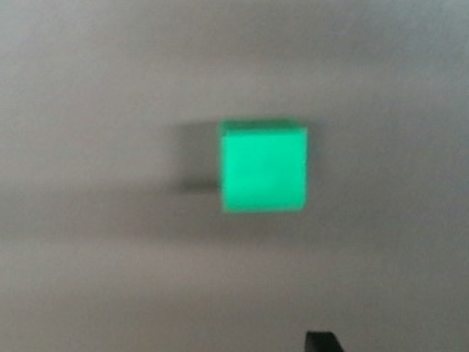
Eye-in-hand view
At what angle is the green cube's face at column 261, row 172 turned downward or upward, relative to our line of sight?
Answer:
16 degrees down.
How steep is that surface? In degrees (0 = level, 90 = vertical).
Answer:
4 degrees.
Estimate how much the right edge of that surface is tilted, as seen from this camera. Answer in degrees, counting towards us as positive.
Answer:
-5
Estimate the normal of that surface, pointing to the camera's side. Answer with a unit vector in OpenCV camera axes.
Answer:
[0.04, 0.28, -0.96]
